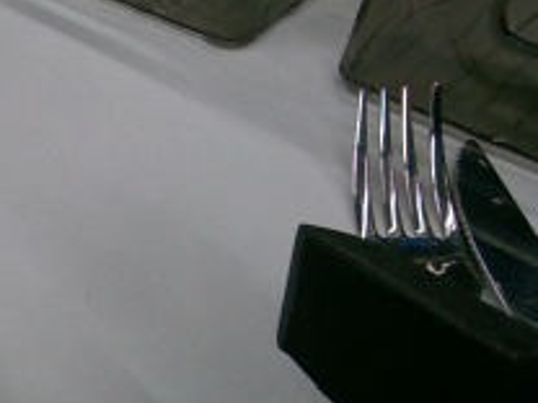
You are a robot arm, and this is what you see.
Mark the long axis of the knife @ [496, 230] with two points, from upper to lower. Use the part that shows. [463, 142] and [532, 324]
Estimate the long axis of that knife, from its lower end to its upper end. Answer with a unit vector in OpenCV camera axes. (-0.03, -0.74, 0.68)
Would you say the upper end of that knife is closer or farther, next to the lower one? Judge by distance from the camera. farther
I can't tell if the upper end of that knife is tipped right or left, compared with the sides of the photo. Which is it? left
